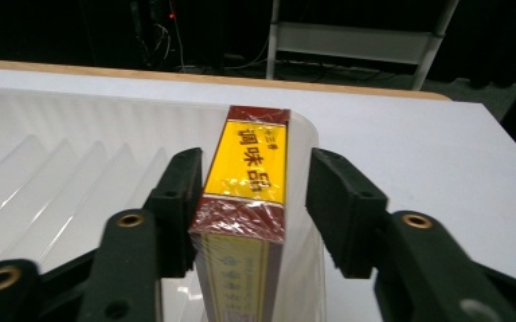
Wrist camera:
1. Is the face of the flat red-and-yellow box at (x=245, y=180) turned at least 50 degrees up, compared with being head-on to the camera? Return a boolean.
false
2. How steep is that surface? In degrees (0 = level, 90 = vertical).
4 degrees
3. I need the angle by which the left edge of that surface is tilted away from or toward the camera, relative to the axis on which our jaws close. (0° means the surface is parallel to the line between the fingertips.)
away by 1 degree
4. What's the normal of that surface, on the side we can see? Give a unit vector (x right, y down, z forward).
(0.06, -0.70, -0.71)
